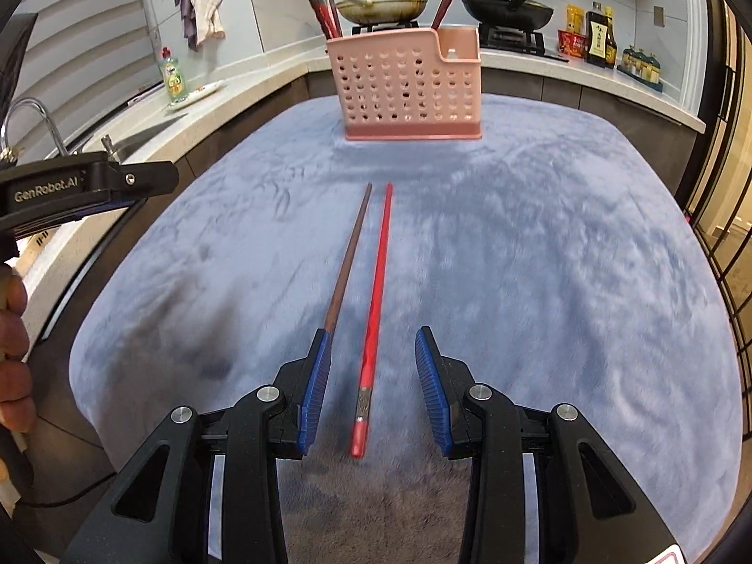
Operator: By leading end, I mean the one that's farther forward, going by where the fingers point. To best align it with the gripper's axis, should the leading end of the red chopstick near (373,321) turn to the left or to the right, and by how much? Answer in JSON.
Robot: {"turn": "left", "degrees": 7}
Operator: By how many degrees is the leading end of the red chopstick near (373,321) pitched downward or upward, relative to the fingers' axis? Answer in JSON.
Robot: {"direction": "up", "degrees": 33}
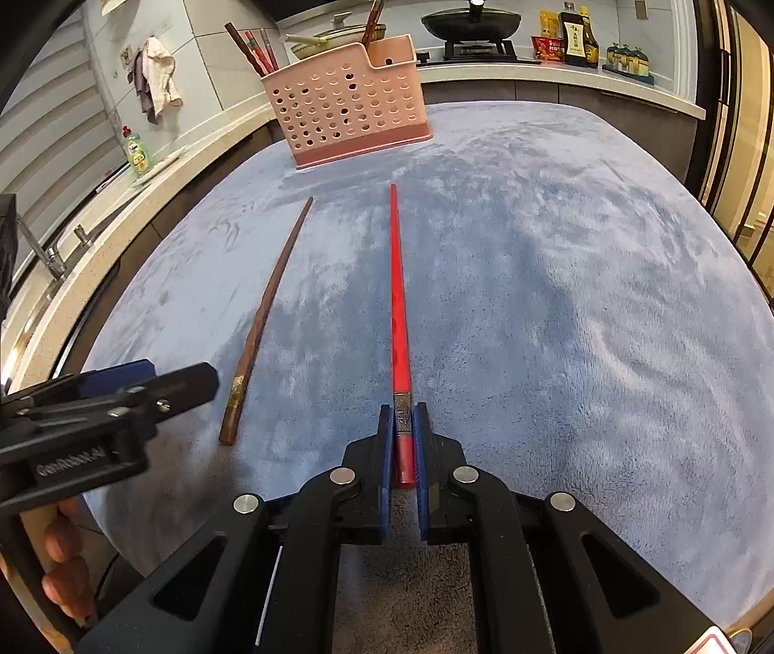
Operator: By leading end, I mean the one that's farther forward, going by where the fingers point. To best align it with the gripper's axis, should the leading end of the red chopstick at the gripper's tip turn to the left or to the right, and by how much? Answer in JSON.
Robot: {"turn": "right", "degrees": 3}
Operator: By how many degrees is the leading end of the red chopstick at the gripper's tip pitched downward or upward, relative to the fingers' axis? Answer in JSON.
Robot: {"direction": "up", "degrees": 36}
